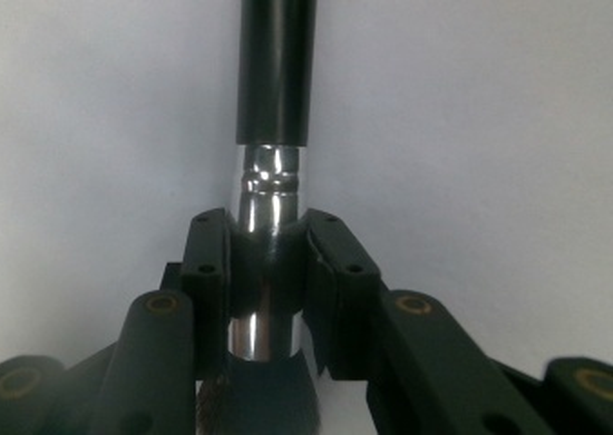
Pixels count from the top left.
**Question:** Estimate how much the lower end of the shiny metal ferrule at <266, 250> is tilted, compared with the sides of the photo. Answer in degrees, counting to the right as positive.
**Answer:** 0

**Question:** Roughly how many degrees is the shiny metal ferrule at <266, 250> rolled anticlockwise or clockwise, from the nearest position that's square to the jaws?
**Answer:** 2° anticlockwise

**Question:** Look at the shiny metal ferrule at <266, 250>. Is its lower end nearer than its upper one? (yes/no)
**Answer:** no

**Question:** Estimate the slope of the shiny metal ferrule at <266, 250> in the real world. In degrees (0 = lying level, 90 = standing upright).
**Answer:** 1°

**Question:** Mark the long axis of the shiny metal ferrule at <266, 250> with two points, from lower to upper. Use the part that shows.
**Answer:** <266, 360> and <266, 145>

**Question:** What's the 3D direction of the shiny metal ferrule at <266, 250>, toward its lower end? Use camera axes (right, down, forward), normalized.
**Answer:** x=-0.02, y=0.97, z=0.23

